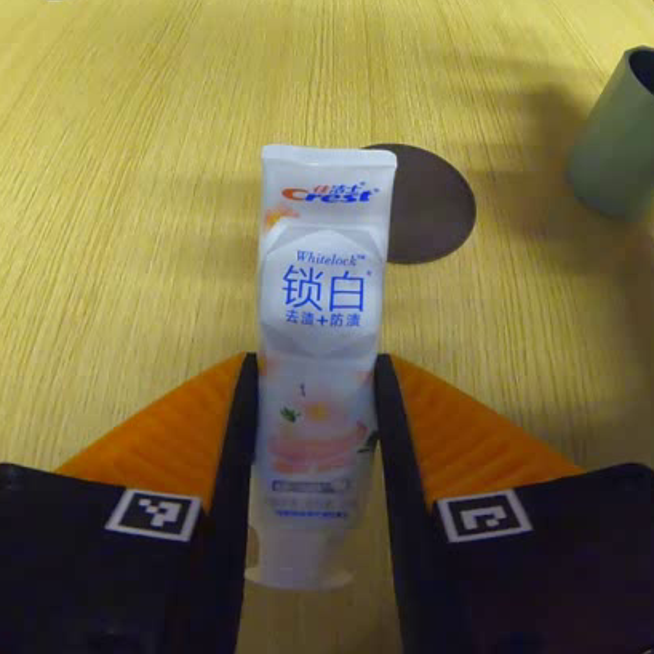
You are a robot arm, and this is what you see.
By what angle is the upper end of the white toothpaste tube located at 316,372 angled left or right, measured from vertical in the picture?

4° right

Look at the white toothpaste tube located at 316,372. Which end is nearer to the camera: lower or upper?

upper

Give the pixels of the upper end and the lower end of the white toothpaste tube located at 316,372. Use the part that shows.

331,148 and 299,589

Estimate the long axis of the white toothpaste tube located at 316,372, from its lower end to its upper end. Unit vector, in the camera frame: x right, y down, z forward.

(0.06, -0.99, -0.14)

